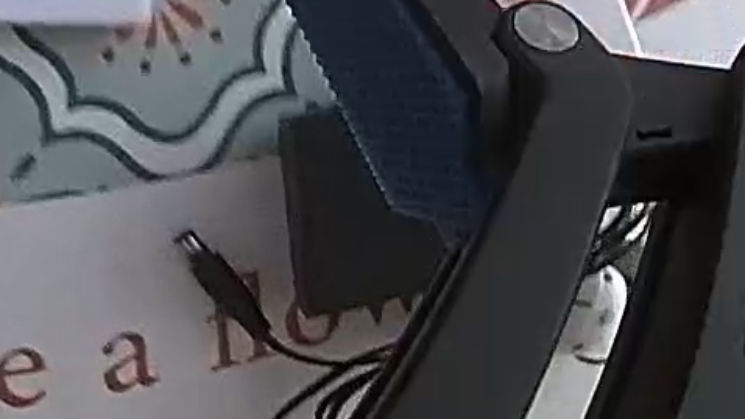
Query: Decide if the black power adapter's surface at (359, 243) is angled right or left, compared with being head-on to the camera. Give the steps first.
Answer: Normal (right, down, forward): (0.27, 0.11, -0.96)
Result: Right
